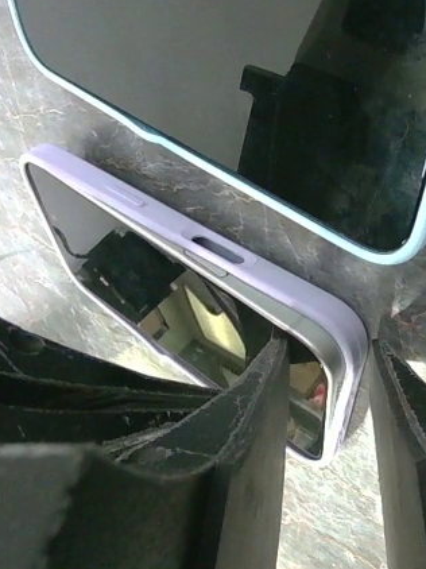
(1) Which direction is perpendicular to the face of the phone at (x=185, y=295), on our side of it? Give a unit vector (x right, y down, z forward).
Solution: (-0.70, 0.54, -0.47)
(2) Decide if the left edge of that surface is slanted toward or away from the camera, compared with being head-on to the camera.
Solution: away from the camera
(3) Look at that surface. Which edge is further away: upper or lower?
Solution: the lower edge
